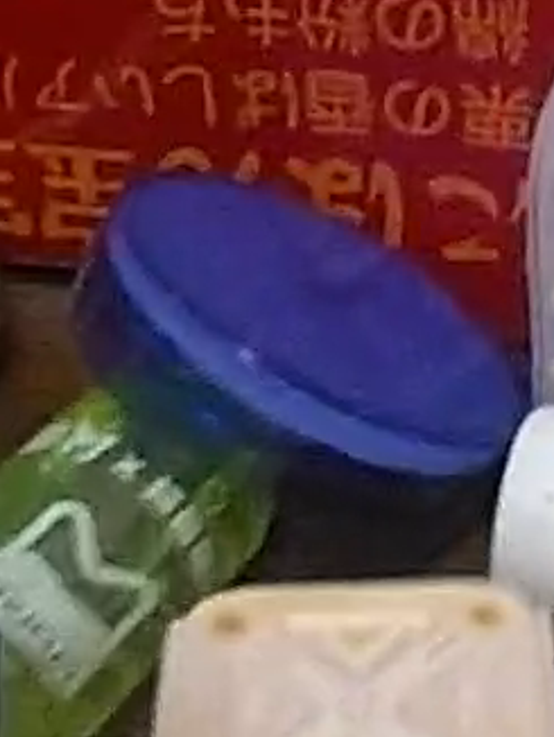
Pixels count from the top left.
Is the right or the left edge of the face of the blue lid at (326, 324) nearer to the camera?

the left edge

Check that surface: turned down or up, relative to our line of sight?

up

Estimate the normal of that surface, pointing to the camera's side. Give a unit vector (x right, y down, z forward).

(0.40, -0.77, -0.51)

